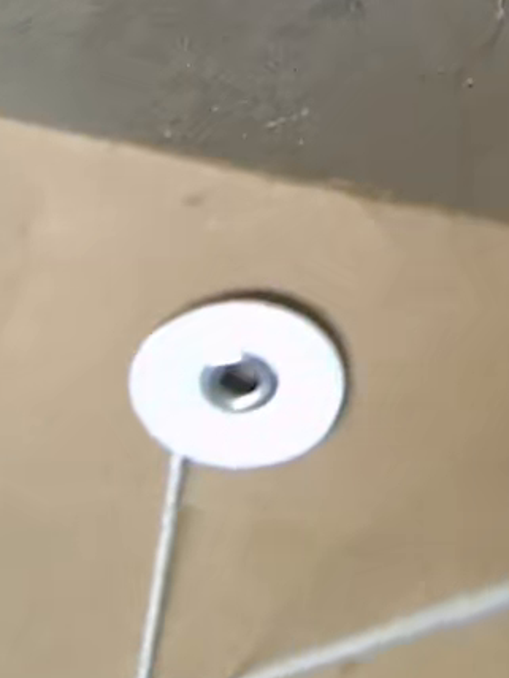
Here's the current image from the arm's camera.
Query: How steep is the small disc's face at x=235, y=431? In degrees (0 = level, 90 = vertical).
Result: 62 degrees
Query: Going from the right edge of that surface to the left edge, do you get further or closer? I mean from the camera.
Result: further
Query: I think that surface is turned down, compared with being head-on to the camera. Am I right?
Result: yes
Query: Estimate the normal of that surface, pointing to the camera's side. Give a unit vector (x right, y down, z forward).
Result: x=-0.19, y=0.74, z=-0.64
